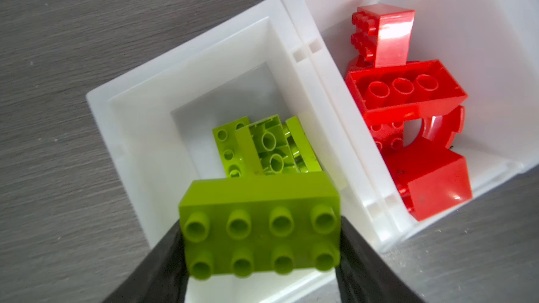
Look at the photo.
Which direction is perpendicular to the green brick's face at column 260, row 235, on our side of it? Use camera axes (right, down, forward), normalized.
x=0.06, y=0.30, z=-0.95
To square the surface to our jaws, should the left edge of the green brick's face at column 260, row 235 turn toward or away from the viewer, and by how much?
0 degrees.
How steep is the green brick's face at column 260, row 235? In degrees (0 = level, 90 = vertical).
11 degrees.
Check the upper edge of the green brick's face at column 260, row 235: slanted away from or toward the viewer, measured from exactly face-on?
Toward the viewer.
